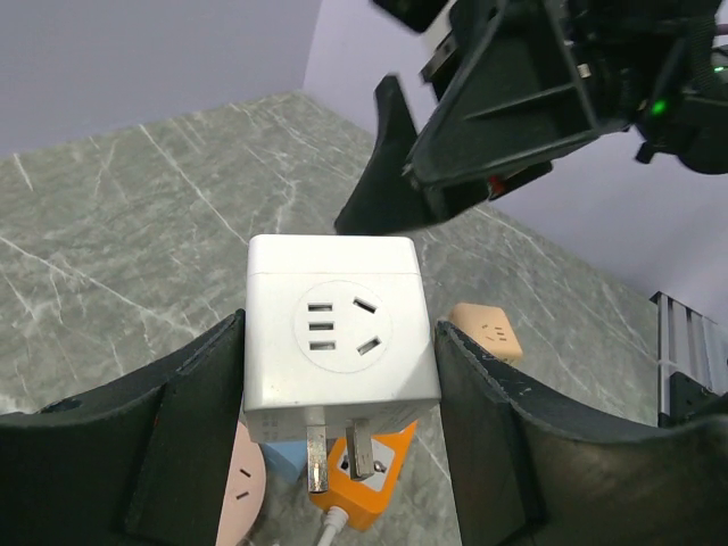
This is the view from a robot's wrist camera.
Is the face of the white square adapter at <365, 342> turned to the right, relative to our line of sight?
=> Yes
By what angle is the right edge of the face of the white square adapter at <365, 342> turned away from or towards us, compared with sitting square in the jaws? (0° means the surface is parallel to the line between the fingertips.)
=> 11 degrees away from us
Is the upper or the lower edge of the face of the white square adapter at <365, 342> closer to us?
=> The lower edge
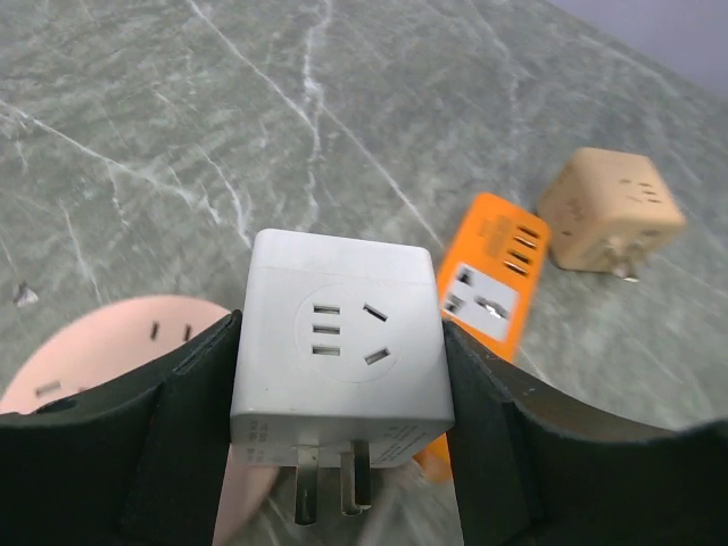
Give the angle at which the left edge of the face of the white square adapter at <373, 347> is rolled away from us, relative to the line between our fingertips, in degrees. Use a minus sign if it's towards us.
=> -13
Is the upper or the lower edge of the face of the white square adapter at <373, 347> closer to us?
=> The lower edge
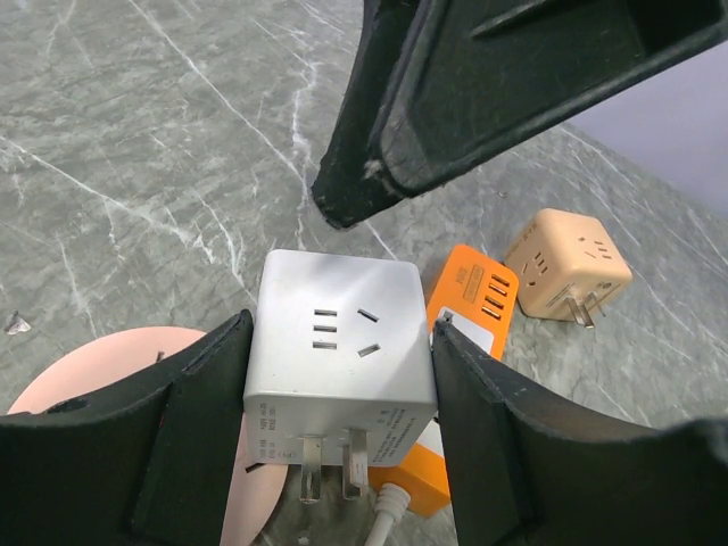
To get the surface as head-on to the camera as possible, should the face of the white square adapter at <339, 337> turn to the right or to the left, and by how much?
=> Turn it 7 degrees to the left
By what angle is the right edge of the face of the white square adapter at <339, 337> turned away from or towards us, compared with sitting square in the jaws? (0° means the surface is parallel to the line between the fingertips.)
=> 9 degrees away from us
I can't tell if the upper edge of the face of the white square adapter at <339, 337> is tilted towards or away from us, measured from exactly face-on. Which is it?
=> Away from us
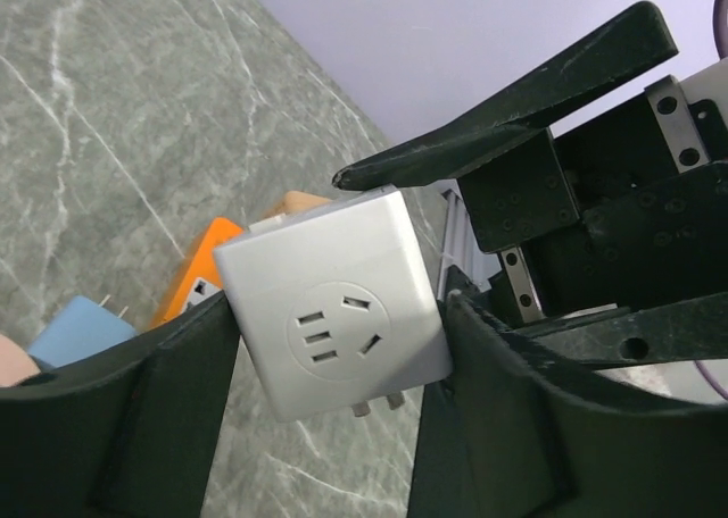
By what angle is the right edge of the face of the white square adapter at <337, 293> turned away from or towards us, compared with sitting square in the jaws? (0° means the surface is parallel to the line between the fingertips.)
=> 2 degrees away from us
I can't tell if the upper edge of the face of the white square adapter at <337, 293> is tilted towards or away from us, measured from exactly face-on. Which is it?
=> Towards us
